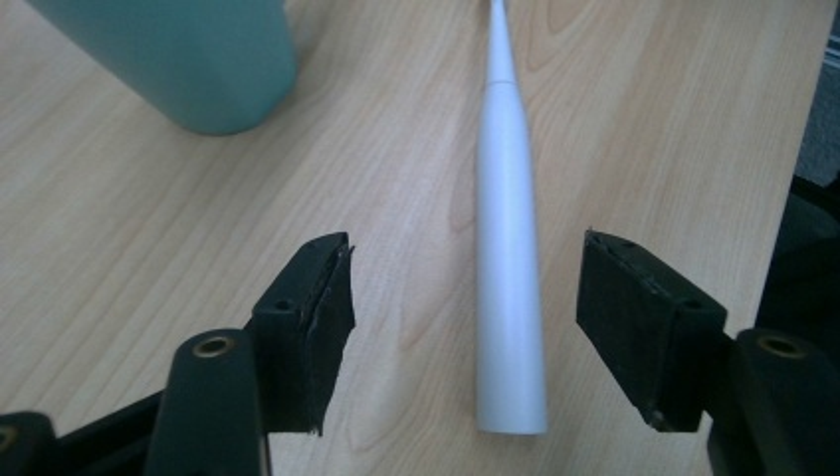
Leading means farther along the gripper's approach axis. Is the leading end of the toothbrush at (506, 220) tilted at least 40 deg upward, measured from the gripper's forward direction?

Yes.

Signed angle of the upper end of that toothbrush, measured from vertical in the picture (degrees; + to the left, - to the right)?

1

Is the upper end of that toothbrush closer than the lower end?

No.

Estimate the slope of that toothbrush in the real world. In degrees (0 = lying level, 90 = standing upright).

2 deg.

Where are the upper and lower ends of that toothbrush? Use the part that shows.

(499, 0) and (510, 433)

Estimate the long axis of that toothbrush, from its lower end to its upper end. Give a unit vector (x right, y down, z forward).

[0.05, -0.94, 0.34]

